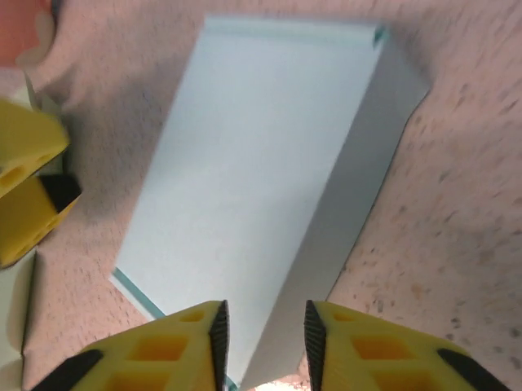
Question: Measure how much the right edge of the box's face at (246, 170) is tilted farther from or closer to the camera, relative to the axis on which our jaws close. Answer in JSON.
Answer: {"direction": "closer", "degrees": 32}

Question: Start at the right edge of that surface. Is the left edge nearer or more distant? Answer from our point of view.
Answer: more distant

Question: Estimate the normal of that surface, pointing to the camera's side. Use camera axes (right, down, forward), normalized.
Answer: (-0.55, -0.14, -0.82)

